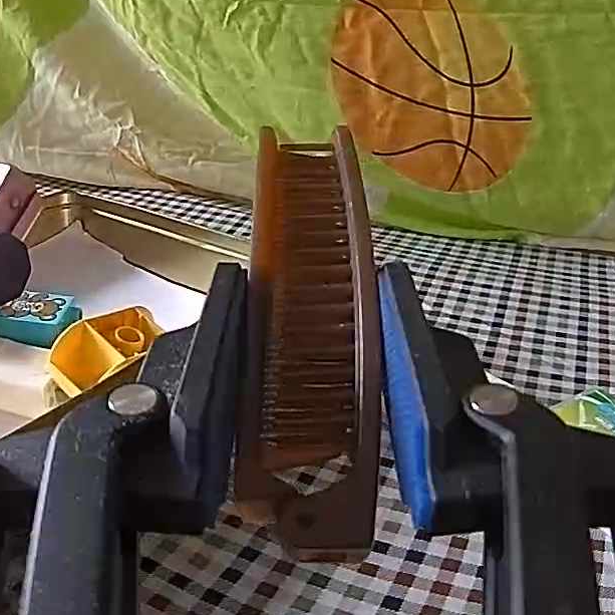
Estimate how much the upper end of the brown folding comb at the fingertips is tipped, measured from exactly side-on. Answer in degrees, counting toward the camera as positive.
-30
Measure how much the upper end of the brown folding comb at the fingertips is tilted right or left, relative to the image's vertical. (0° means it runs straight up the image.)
left by 1 degree
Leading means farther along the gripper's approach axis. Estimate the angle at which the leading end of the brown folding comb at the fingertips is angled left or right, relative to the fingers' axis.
0 degrees
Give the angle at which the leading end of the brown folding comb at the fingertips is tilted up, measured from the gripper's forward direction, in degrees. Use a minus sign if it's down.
29
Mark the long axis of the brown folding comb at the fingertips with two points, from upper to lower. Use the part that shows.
310,127 and 315,561
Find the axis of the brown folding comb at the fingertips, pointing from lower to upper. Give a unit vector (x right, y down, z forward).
[0.00, -0.87, 0.49]
